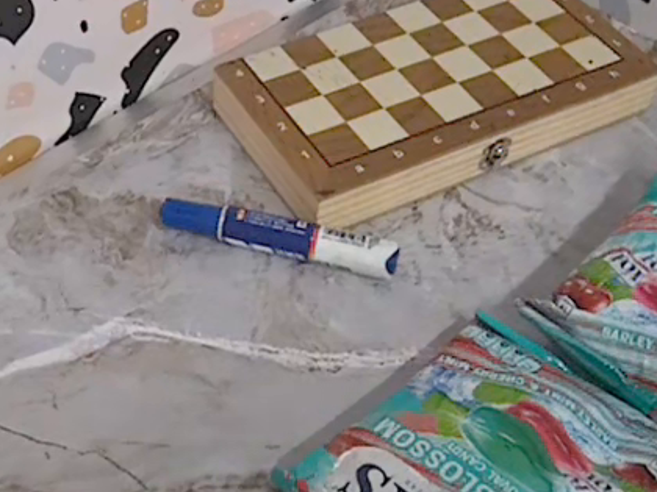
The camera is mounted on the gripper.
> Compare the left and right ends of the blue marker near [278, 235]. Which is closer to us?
Right
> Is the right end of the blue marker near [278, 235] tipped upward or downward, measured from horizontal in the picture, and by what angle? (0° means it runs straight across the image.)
13° down
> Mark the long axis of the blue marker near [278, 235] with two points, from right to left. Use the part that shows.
[397, 262] and [160, 209]
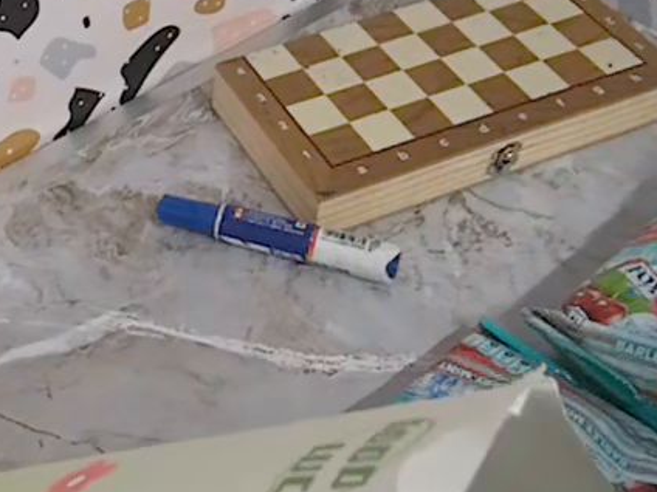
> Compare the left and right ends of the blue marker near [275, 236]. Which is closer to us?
Right
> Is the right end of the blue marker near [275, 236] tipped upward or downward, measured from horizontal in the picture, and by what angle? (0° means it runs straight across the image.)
15° down
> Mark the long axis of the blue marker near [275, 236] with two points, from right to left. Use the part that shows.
[398, 269] and [157, 205]
